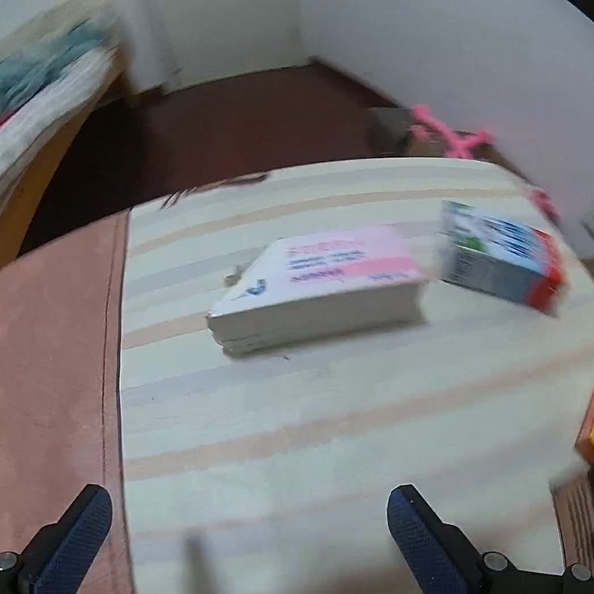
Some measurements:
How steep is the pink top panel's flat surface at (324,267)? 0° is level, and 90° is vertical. 1°.
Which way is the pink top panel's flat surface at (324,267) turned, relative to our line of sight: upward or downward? Up.
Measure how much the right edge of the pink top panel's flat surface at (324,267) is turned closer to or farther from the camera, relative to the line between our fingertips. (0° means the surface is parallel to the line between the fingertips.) Closer by 10°.
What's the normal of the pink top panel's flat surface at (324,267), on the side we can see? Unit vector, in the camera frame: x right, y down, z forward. (-0.04, -0.61, -0.79)
